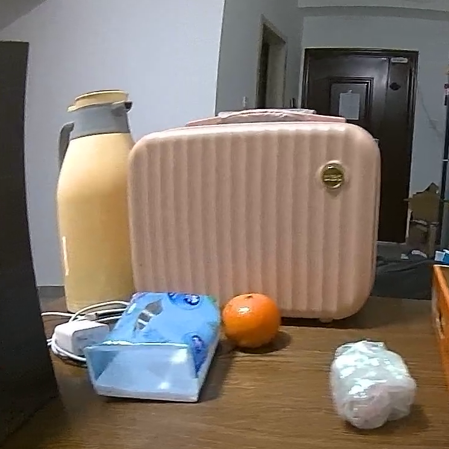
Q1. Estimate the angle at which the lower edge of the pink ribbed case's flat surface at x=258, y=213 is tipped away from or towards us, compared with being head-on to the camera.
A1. 7 deg away from us

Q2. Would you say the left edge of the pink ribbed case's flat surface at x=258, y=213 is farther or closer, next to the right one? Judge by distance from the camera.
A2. farther

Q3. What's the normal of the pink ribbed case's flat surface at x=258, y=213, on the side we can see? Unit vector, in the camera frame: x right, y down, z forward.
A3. (-0.32, 0.15, -0.94)

